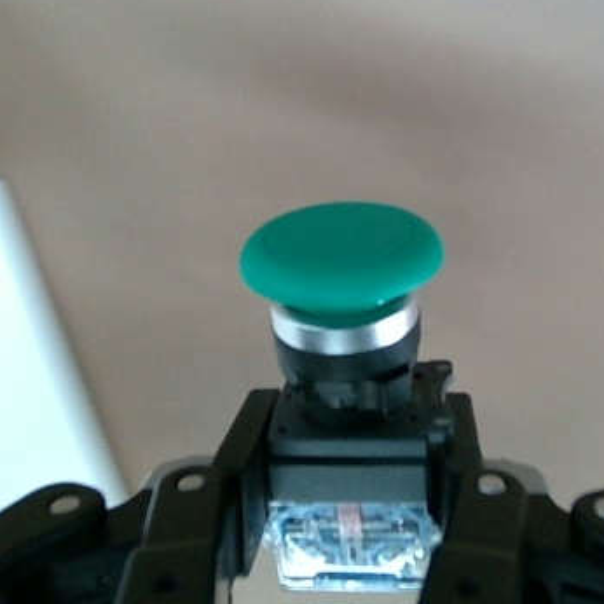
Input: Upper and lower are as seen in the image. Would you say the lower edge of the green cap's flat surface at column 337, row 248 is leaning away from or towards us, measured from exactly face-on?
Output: towards
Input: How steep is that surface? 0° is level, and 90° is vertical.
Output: 81°
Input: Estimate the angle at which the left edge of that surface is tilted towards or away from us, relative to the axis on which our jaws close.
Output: towards by 2°
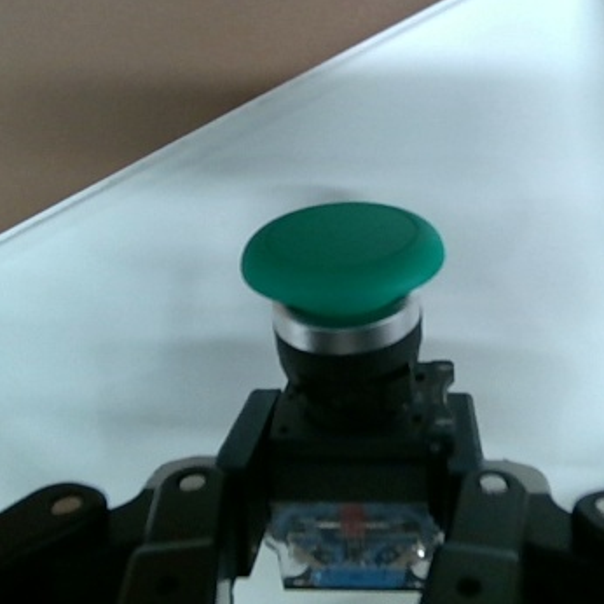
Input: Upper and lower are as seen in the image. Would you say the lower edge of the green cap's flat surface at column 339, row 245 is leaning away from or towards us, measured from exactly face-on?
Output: towards
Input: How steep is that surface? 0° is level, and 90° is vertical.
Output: 84°
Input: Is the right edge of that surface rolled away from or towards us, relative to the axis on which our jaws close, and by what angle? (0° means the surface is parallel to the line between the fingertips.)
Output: towards by 4°
